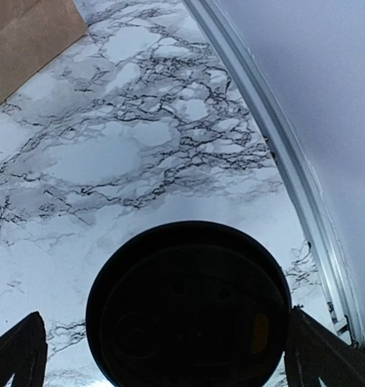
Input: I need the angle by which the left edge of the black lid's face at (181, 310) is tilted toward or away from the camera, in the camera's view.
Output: 3 degrees away
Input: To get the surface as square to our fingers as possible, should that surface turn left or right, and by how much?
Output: turn it 9 degrees right
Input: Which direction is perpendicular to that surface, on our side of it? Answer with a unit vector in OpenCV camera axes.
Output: x=-0.05, y=-0.20, z=-0.98
